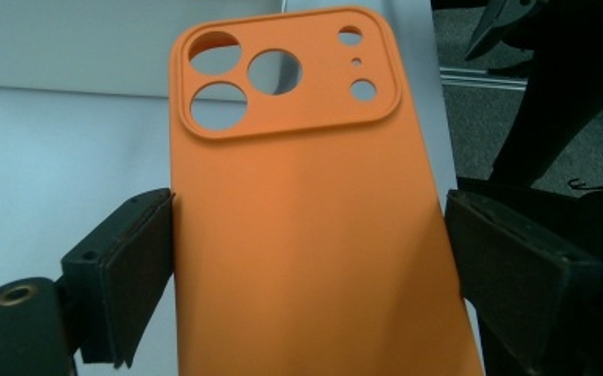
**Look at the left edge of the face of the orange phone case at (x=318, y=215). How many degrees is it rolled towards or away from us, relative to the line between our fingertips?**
away from us by 1 degree

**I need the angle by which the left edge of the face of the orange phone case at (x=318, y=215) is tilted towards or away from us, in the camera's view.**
towards us by 7 degrees

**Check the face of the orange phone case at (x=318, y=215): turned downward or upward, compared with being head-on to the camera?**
upward

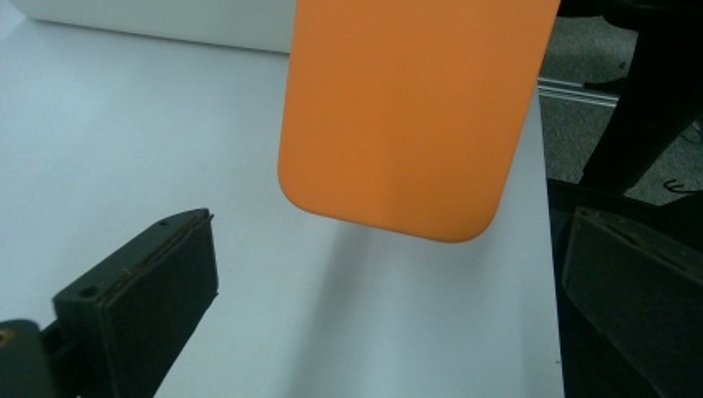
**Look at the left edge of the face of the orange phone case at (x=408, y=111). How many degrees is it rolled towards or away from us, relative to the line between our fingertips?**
away from us by 10 degrees

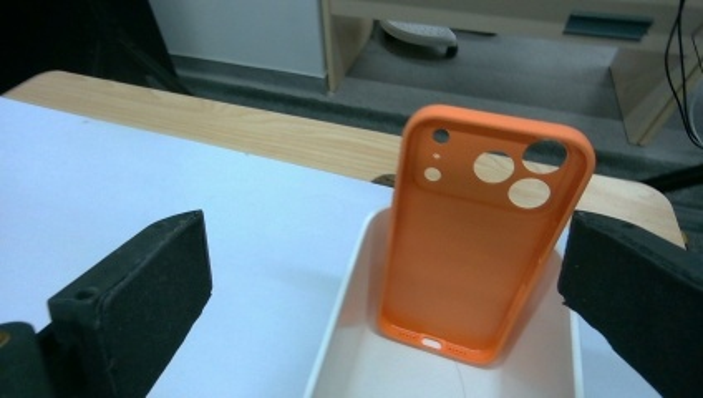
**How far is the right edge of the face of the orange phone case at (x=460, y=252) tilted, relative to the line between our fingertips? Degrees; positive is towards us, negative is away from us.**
18

